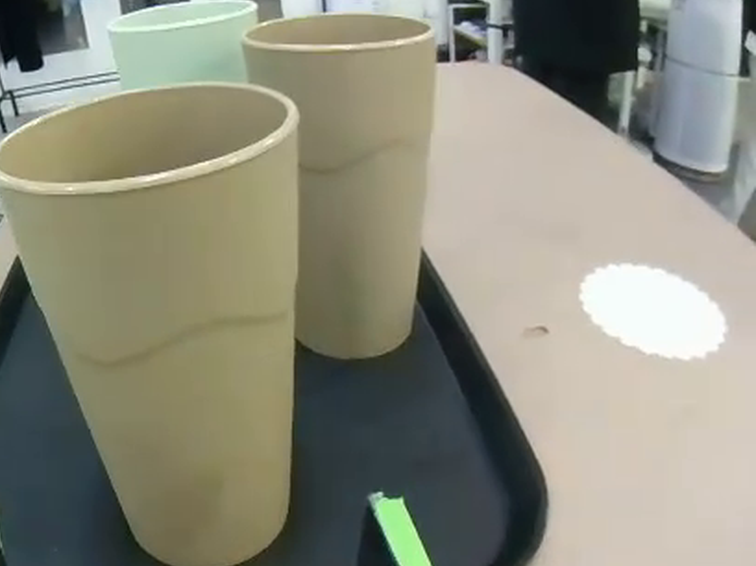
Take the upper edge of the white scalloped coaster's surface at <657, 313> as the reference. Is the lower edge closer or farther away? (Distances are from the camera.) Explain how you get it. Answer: Normal (right, down, forward): x=0.03, y=-0.85, z=-0.52
Result: Closer
